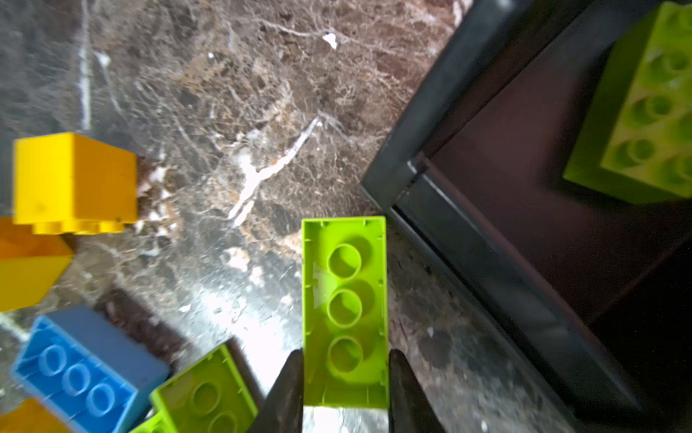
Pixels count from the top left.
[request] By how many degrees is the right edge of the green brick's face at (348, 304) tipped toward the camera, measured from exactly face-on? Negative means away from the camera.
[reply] 7
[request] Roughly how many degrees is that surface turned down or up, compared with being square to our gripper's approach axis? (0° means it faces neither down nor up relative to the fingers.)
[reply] up by 32 deg
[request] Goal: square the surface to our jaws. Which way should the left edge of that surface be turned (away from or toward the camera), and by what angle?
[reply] turn it toward the camera by 8 deg
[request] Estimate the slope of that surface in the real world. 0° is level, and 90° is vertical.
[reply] 3 deg
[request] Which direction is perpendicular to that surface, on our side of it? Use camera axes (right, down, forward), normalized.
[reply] [-0.13, -0.12, -0.98]
